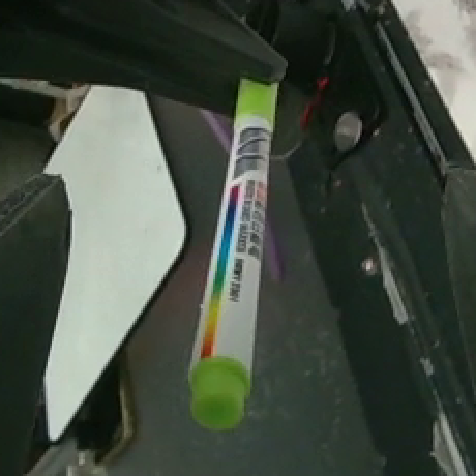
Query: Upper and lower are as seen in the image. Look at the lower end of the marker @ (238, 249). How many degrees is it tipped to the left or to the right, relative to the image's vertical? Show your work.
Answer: Ends: lower (216, 429); upper (258, 82)
Result: 7° left
